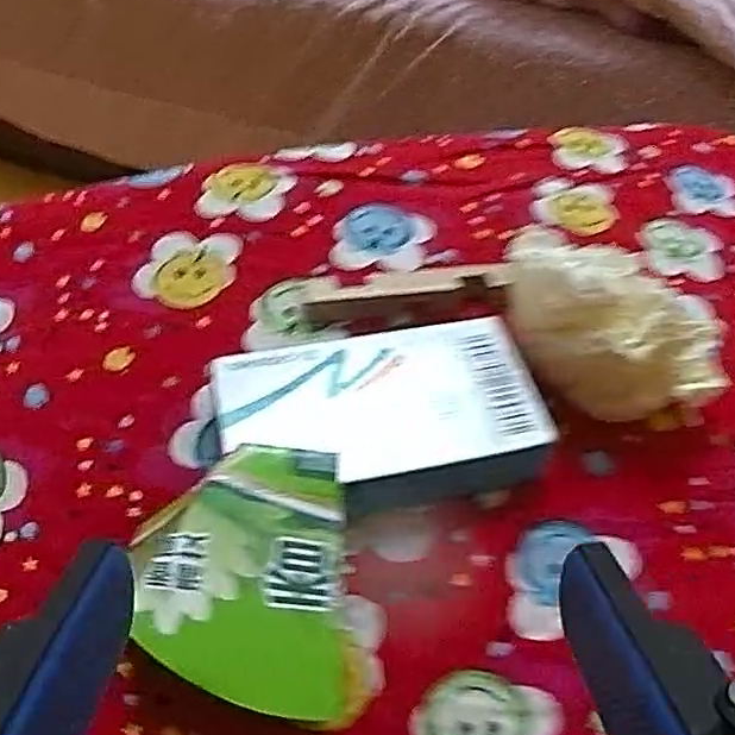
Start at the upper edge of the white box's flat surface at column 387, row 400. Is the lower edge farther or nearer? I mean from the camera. nearer
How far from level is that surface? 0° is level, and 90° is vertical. 2 degrees
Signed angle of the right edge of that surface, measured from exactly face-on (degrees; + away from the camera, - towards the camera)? 6
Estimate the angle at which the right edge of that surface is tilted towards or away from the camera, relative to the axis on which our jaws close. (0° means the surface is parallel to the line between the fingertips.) 2 degrees away
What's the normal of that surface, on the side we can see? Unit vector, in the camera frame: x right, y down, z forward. x=0.07, y=-0.64, z=-0.77
